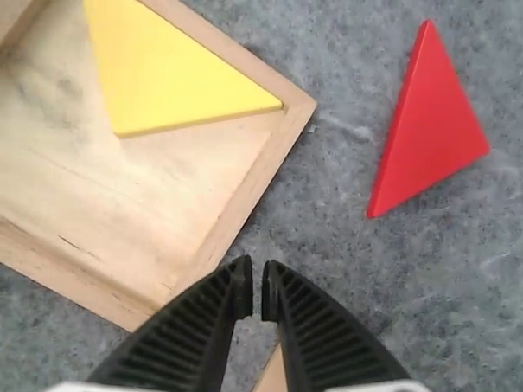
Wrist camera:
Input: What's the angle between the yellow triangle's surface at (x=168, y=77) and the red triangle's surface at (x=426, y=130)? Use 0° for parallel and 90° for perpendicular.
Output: 2 degrees
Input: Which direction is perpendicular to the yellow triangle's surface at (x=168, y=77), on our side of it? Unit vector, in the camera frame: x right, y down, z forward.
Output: (0.11, -0.02, -0.99)
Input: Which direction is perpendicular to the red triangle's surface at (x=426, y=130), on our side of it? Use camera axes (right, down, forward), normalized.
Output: (0.15, -0.03, -0.99)
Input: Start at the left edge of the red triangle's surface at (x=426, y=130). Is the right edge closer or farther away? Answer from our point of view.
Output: farther away
